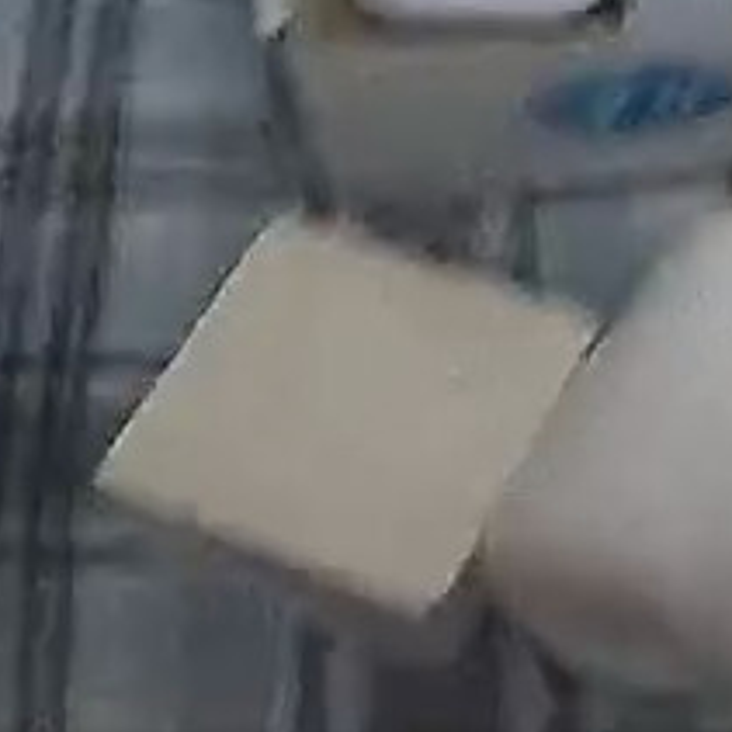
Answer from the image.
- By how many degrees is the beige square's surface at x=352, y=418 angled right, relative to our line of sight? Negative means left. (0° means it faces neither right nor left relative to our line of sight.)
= -5
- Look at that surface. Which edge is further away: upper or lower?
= the upper edge
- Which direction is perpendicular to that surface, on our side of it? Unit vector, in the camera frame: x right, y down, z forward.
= (-0.08, -0.53, -0.84)
